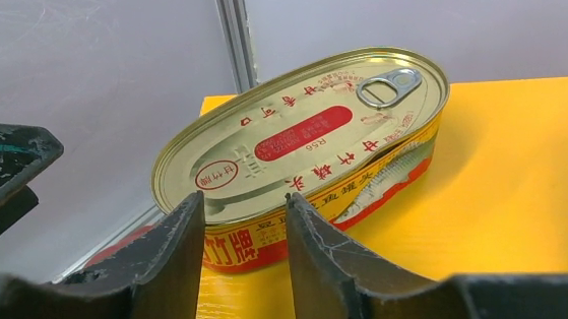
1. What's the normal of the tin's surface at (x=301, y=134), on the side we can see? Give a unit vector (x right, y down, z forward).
[-0.11, -0.66, -0.75]
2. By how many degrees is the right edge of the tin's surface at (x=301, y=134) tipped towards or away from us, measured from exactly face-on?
towards by 7 degrees
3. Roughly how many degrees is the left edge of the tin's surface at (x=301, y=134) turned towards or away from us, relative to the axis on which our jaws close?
away by 10 degrees
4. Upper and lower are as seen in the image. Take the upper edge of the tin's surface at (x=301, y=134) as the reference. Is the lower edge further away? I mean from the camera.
no
